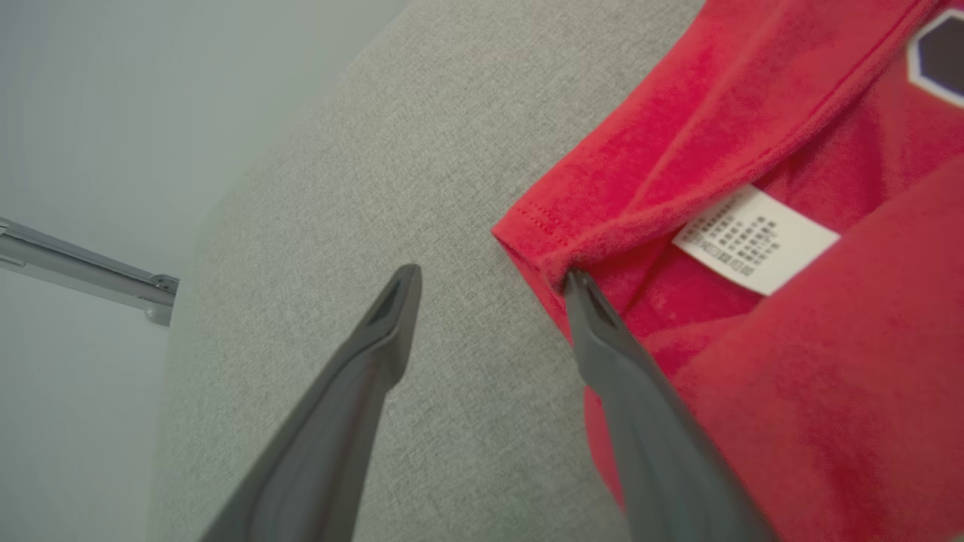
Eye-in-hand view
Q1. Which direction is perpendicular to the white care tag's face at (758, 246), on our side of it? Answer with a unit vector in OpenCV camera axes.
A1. x=-0.50, y=-0.39, z=-0.77

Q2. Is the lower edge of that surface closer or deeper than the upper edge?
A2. Closer.

